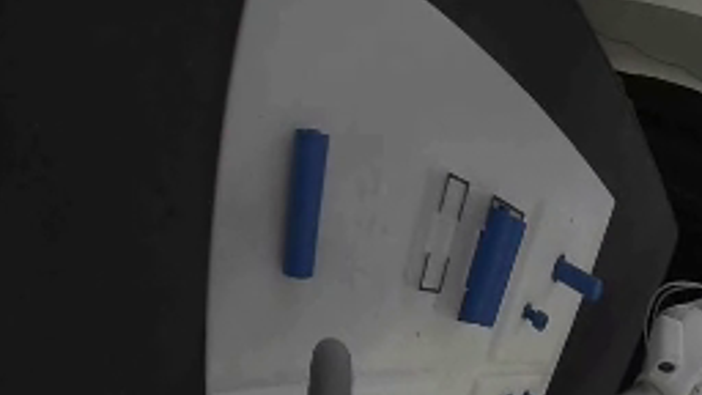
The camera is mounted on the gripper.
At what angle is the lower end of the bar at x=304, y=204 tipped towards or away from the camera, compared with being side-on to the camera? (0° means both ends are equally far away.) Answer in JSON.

{"direction": "away", "degrees": 5}

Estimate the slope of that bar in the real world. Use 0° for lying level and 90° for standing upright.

1 degree

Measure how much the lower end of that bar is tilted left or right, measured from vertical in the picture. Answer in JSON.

{"direction": "left", "degrees": 5}

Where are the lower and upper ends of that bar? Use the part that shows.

x=298, y=278 and x=311, y=129

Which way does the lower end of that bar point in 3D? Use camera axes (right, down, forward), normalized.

(-0.14, 0.99, 0.05)

